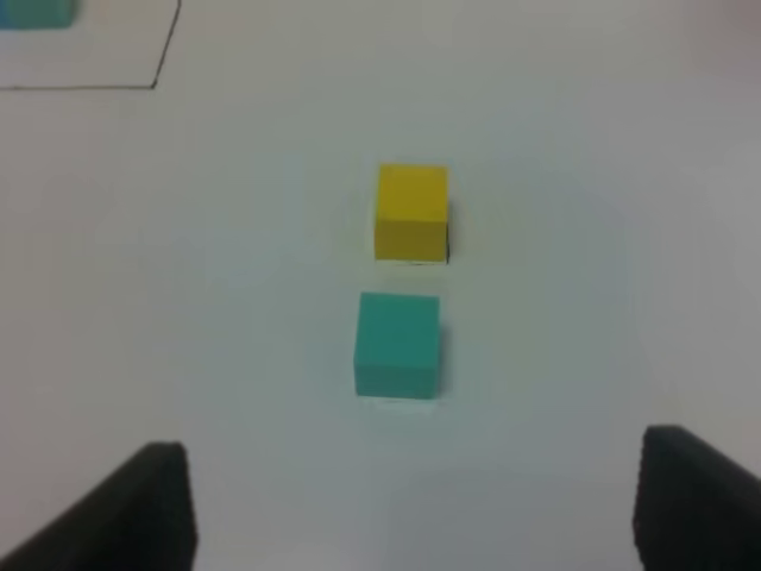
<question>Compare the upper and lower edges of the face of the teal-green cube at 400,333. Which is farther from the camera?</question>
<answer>The upper edge.</answer>
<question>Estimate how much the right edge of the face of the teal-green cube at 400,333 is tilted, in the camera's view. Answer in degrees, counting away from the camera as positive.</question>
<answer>3</answer>
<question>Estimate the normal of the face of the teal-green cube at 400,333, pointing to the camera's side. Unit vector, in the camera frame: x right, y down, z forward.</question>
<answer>x=0.02, y=-0.53, z=-0.85</answer>
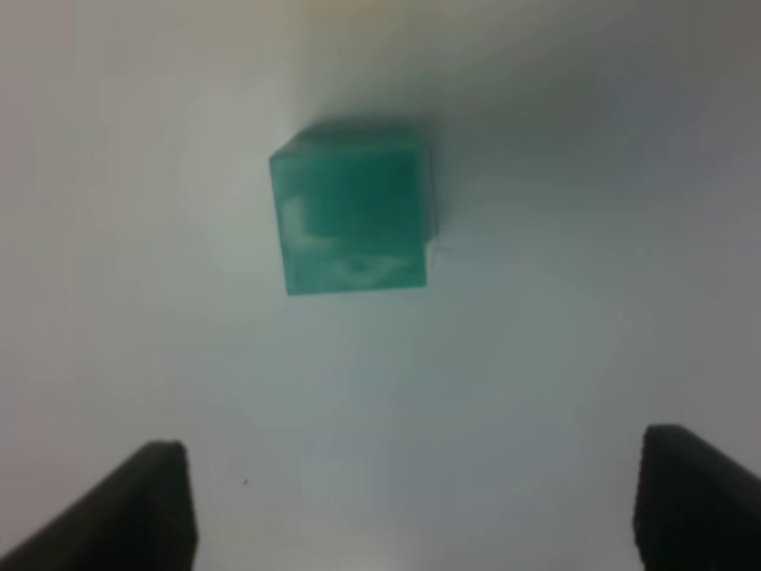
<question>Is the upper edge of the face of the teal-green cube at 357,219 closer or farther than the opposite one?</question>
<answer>Closer.</answer>
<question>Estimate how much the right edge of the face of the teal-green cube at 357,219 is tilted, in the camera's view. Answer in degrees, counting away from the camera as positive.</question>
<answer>-2</answer>
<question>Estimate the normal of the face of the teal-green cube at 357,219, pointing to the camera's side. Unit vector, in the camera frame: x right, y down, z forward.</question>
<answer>x=-0.01, y=0.31, z=-0.95</answer>
